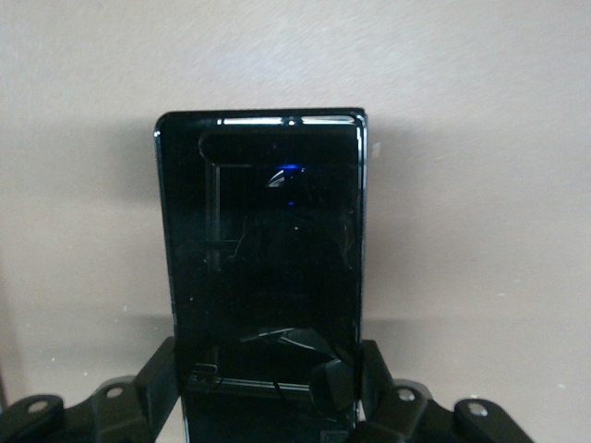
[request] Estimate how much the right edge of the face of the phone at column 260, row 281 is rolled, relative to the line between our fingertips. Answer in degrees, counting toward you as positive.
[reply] 4
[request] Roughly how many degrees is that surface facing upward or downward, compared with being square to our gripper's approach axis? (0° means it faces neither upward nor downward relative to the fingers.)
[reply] downward by 7°
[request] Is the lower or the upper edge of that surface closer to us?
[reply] the upper edge
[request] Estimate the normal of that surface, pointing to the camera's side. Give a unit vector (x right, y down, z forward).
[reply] (-0.06, 0.24, -0.97)
